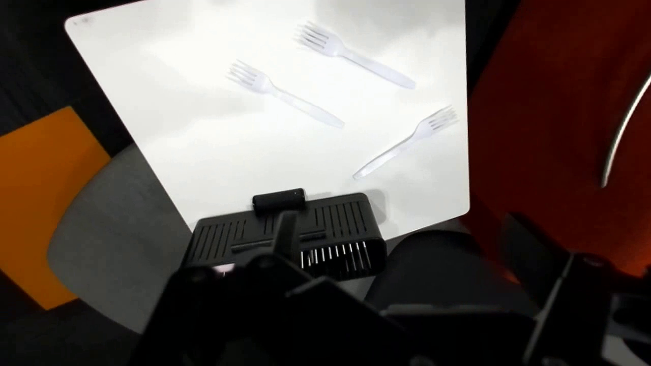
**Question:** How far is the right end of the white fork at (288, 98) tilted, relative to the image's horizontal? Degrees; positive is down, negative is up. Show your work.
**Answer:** Ends: right (343, 126); left (230, 68)
Result: 27

